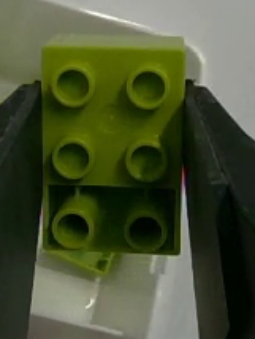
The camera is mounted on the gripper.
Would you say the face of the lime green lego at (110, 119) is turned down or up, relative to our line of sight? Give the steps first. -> Normal (right, down, forward): [-0.04, 0.28, -0.96]
Result: down
